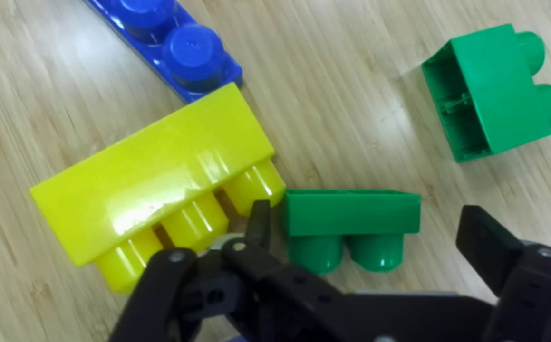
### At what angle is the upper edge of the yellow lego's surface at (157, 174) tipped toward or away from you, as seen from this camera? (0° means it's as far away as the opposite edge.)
3° away

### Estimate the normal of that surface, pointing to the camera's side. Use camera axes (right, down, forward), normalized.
(0.12, -0.06, -0.99)

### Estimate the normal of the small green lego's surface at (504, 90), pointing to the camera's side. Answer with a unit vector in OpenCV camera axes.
(0.07, -0.08, -0.99)

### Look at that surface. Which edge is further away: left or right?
Right

